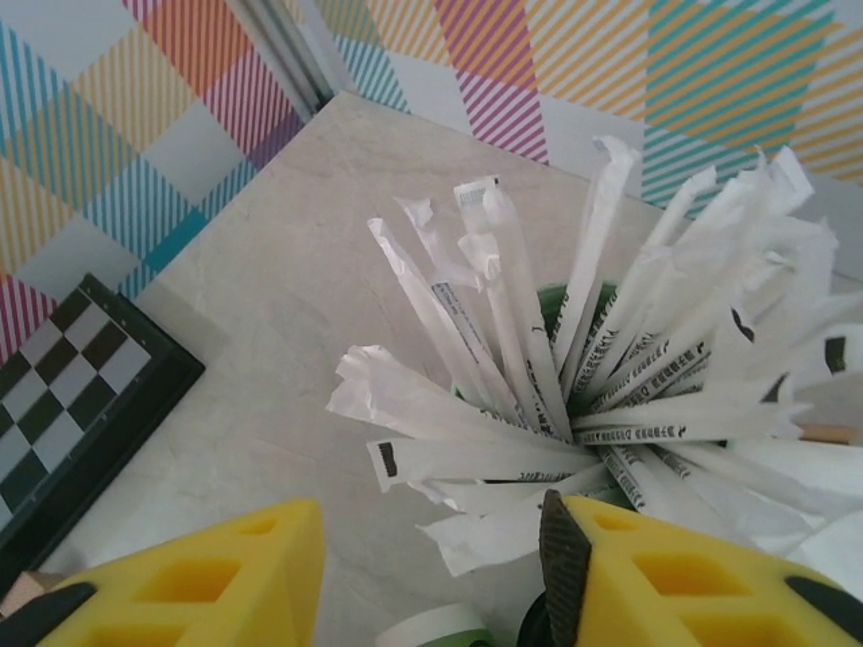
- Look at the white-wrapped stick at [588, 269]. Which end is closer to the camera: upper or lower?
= the upper end
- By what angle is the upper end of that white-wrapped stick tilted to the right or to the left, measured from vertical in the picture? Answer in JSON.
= {"direction": "right", "degrees": 14}
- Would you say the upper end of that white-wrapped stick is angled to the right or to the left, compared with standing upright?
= right
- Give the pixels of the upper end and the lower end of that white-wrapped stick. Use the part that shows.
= [620, 138] and [557, 391]
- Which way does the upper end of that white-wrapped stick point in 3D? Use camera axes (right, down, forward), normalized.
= [-0.01, -0.71, -0.70]
